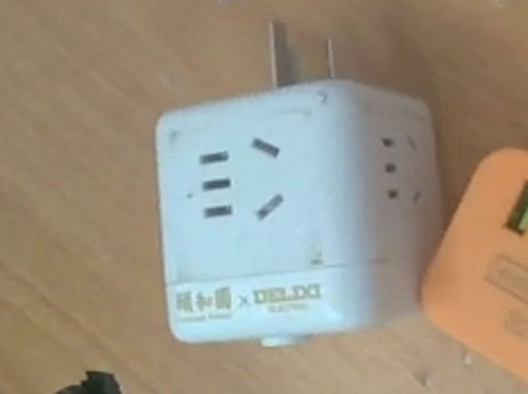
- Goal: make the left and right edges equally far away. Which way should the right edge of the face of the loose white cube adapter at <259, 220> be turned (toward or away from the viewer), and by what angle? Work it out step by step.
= Normal (right, down, forward): (-0.54, -0.03, -0.84)
Result: turn it 33° away from the viewer
